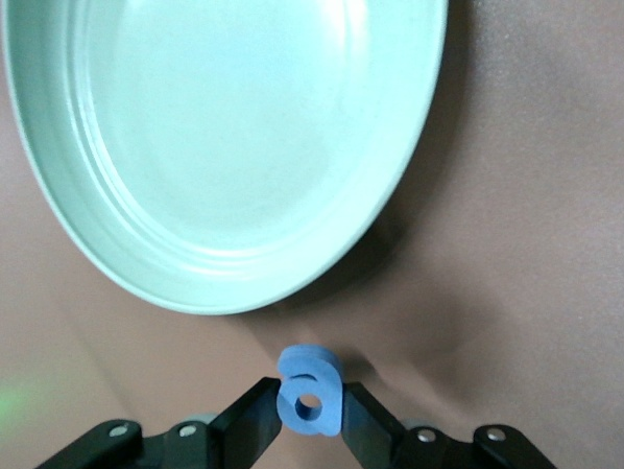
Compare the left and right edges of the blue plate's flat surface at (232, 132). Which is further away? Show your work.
Normal (right, down, forward): (-0.46, 0.12, -0.88)
Result: the left edge
